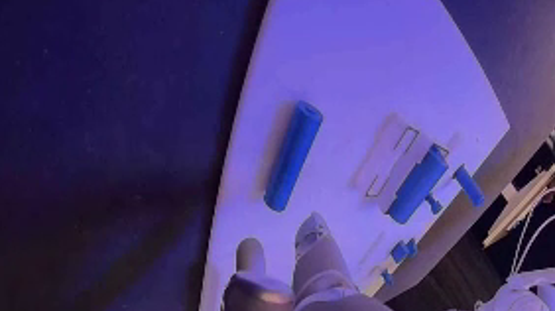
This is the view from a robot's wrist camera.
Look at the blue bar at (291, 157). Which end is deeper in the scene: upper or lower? the lower end
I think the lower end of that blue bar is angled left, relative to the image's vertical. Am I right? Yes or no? yes
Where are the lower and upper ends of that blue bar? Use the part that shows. (272, 209) and (310, 105)
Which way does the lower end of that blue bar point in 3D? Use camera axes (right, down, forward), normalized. x=-0.34, y=0.83, z=0.44
